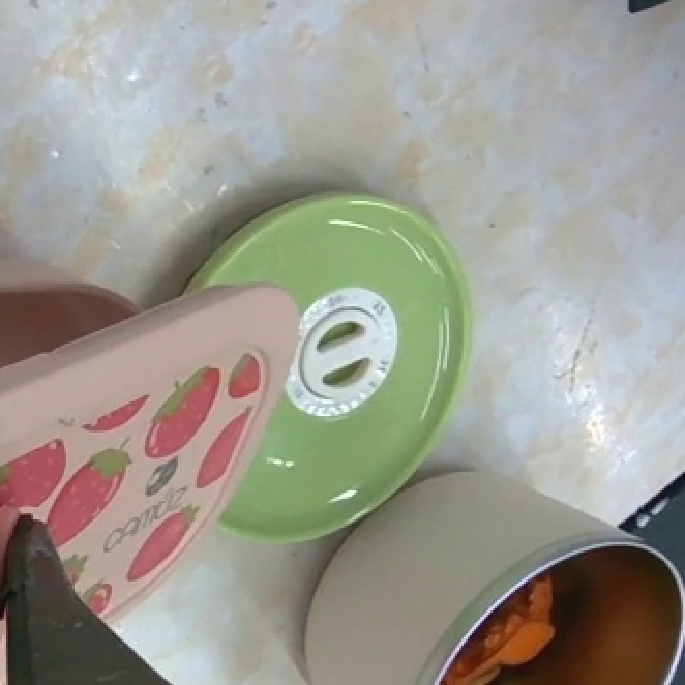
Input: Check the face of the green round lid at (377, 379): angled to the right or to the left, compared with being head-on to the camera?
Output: to the right
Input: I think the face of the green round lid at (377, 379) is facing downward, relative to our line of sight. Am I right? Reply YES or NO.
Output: YES
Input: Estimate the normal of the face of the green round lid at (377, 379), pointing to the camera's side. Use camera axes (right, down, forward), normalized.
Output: [0.60, 0.28, -0.75]
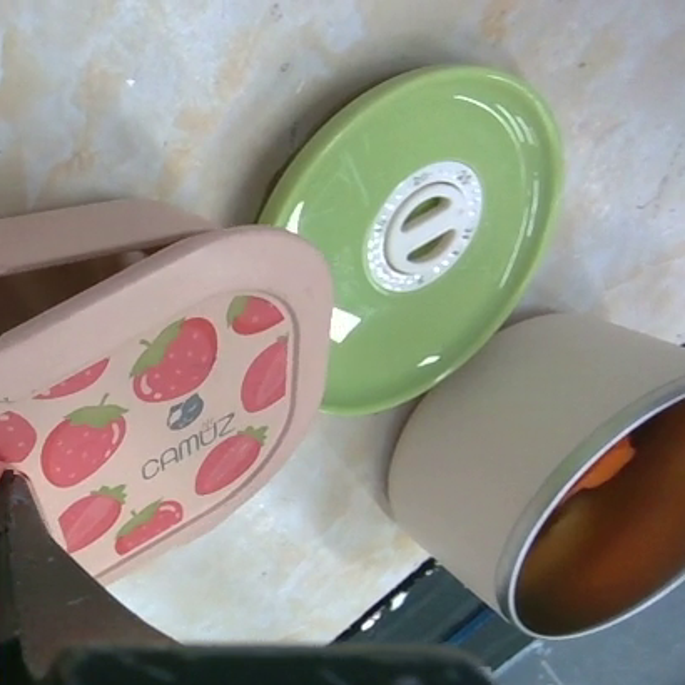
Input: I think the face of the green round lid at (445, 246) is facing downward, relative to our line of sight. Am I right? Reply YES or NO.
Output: YES
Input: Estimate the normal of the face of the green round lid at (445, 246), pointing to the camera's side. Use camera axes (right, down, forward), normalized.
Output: [0.61, 0.43, -0.67]
